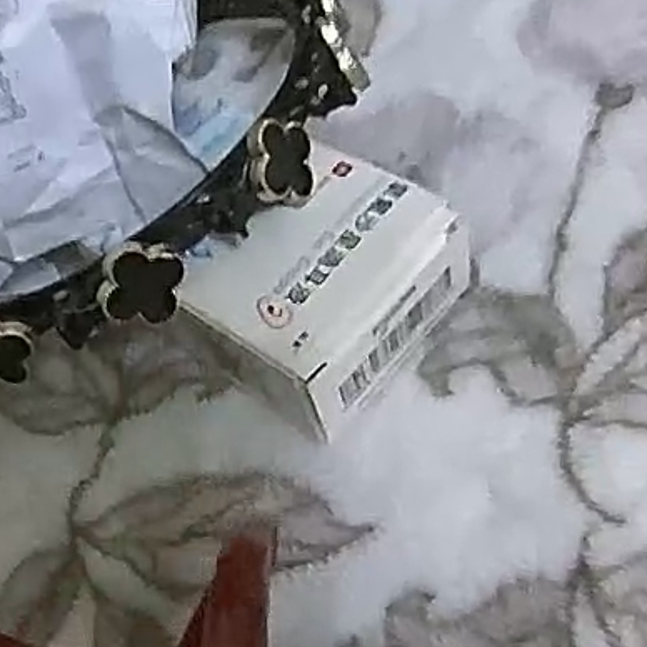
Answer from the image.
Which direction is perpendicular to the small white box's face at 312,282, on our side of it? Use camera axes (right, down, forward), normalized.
(-0.23, -0.55, -0.81)
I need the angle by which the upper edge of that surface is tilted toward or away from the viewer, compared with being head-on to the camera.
36 degrees away from the viewer.
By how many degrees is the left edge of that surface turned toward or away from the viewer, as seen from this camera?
17 degrees away from the viewer.
